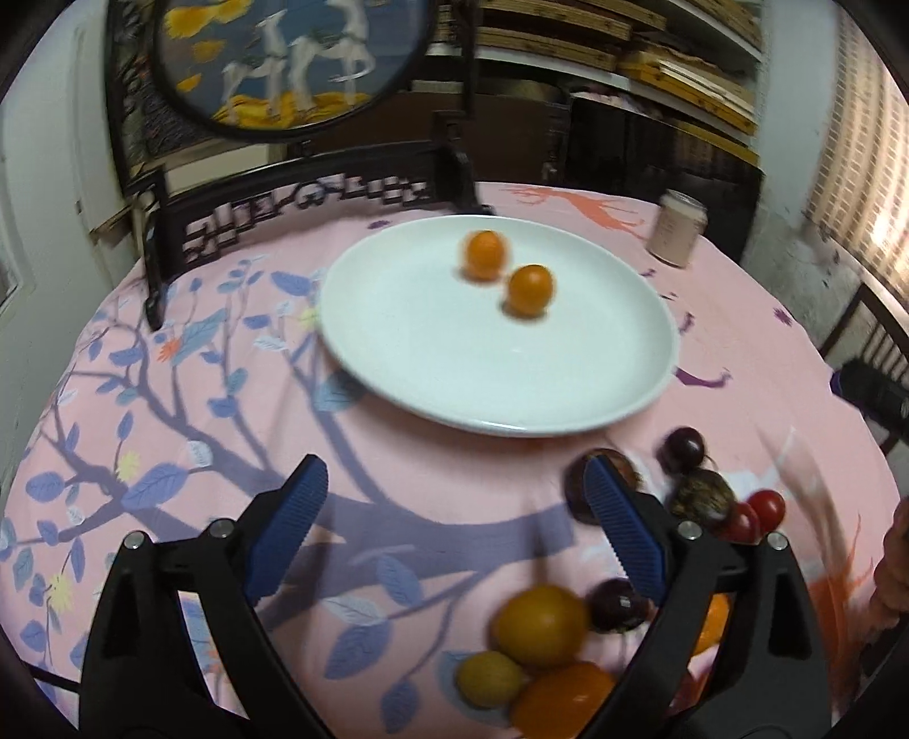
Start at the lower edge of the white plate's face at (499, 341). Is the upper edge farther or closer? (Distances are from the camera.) farther
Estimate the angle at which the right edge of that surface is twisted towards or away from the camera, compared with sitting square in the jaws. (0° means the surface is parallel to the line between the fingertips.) away by 3°
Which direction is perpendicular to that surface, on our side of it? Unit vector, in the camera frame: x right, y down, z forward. [0.06, -0.69, -0.72]
